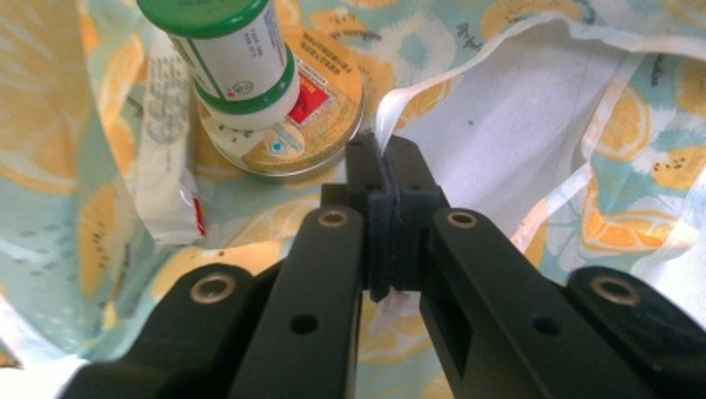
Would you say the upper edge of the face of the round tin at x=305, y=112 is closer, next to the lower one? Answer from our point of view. nope
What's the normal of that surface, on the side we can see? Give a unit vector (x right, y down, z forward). x=0.01, y=-0.31, z=-0.95
